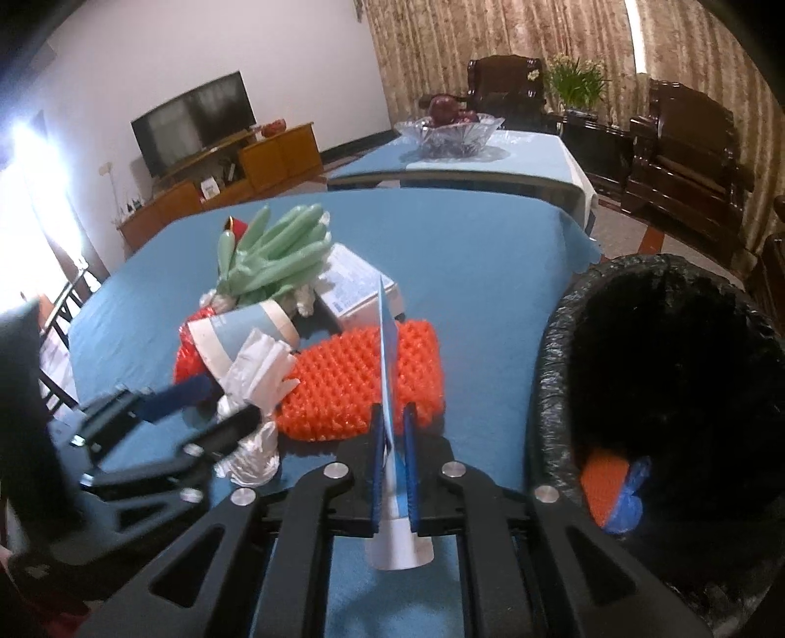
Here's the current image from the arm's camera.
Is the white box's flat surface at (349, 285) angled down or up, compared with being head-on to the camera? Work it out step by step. Normal (right, down, forward): x=-0.22, y=-0.70, z=-0.68
Result: up
